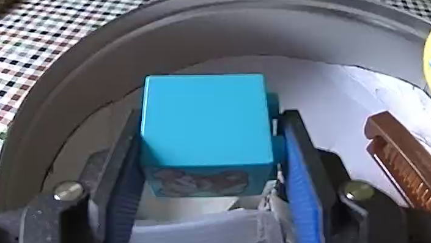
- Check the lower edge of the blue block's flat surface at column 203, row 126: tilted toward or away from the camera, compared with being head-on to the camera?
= toward
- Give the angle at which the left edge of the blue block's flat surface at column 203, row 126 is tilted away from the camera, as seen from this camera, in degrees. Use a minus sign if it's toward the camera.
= 2
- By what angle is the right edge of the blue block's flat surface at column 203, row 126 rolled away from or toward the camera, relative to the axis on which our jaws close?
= toward by 2°
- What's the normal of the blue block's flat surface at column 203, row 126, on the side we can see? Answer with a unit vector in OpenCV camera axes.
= (-0.01, -0.44, -0.90)
